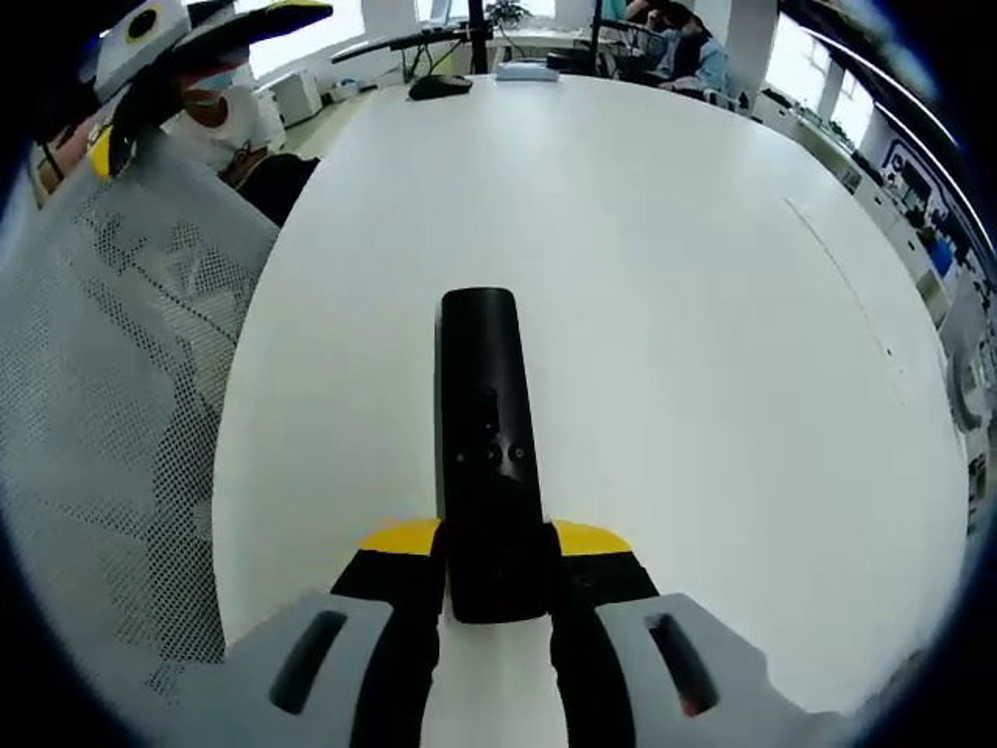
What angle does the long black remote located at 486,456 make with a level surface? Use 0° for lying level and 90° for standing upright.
2 degrees
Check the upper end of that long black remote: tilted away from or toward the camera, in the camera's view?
away from the camera
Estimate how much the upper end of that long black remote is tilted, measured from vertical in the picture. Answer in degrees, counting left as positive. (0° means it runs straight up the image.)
4
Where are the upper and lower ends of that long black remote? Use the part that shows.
475,289 and 501,622
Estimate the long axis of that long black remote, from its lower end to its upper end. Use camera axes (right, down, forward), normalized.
(-0.09, -0.88, 0.47)
